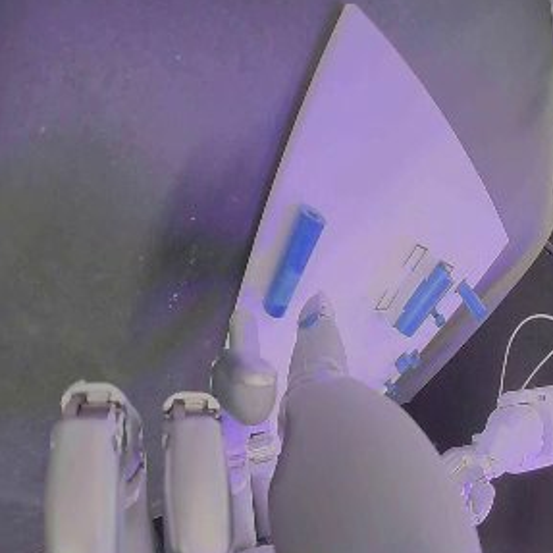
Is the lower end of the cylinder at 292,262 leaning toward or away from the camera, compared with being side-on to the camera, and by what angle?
26 deg away
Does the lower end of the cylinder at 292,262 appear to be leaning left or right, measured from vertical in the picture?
left
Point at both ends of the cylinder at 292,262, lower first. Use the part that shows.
270,314 and 314,210
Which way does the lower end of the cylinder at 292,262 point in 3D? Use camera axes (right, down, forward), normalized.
[-0.38, 0.79, 0.49]
